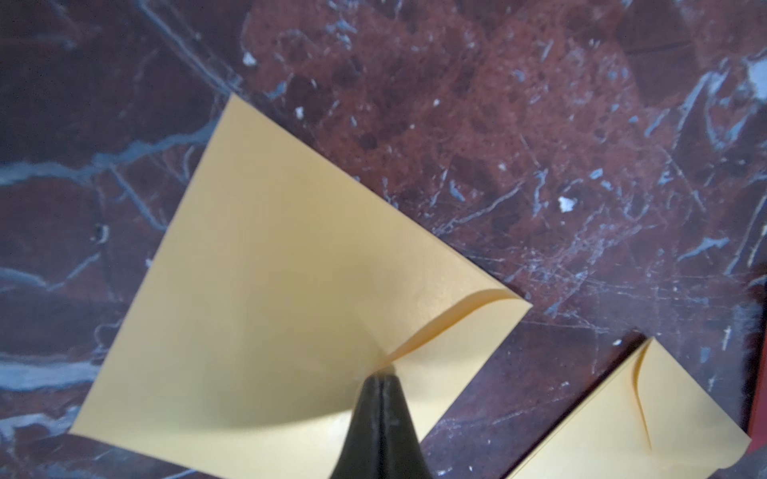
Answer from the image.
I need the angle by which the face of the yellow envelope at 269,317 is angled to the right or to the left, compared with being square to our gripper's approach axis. 8° right.
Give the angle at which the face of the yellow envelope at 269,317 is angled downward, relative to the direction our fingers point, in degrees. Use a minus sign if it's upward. -10
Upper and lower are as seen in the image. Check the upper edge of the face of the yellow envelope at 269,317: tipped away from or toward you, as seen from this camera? Toward.
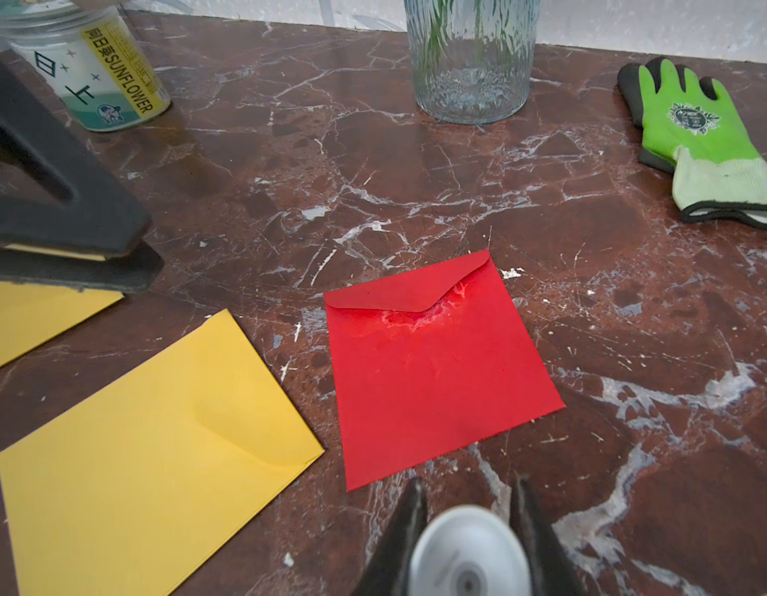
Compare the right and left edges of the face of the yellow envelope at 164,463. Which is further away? Left.
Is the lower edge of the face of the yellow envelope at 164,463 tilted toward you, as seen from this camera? Yep.
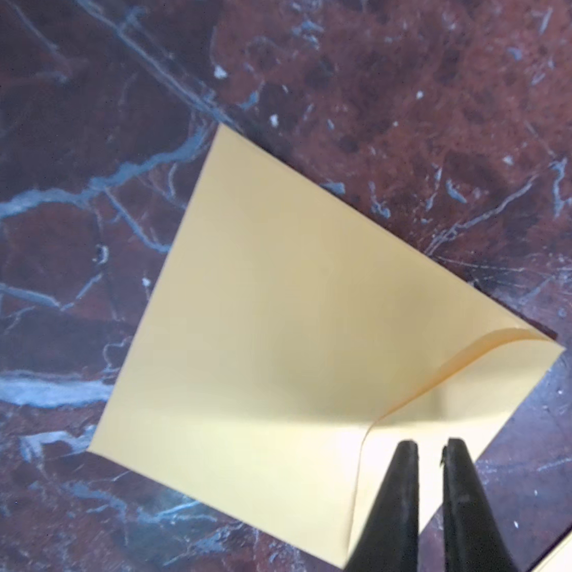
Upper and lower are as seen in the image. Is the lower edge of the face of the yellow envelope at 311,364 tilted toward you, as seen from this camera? Nope.
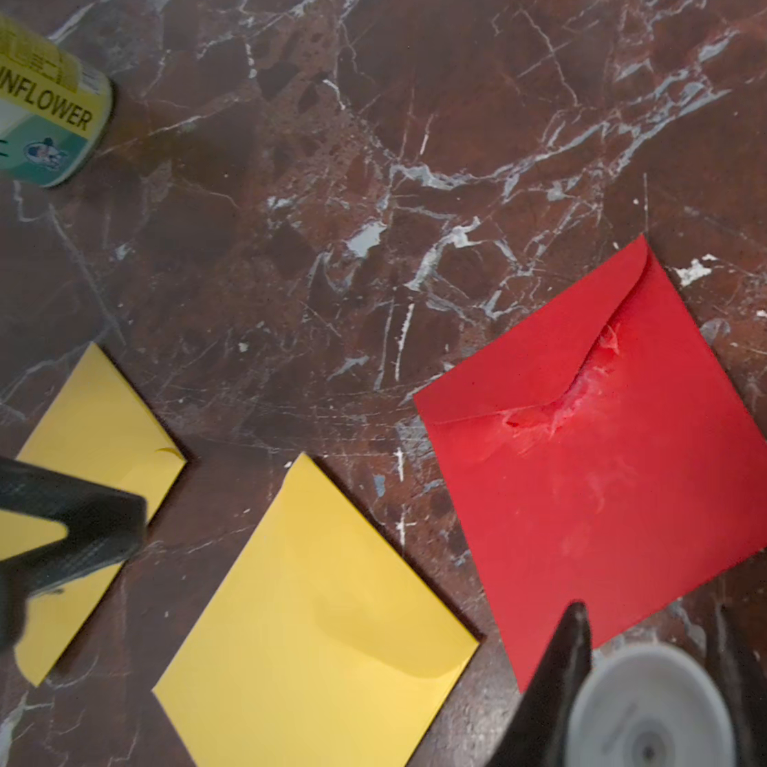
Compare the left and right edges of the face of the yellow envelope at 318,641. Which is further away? Left.
